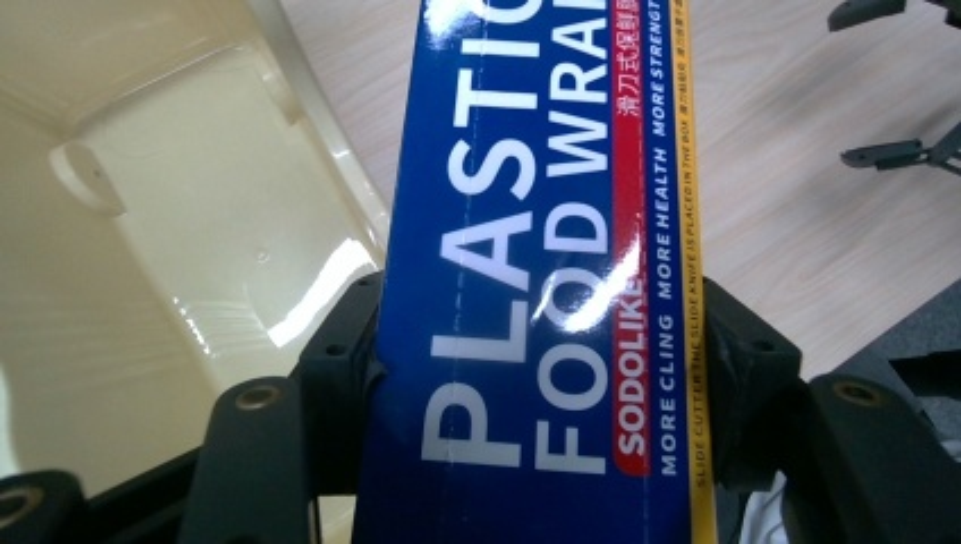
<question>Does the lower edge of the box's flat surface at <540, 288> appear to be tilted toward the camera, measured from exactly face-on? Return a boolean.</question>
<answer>True</answer>
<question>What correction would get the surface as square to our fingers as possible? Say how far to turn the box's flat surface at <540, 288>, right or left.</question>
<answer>Turn it right by 1°.</answer>
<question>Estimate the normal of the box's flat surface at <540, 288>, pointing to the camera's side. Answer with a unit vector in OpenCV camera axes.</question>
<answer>[-0.01, -0.27, -0.96]</answer>
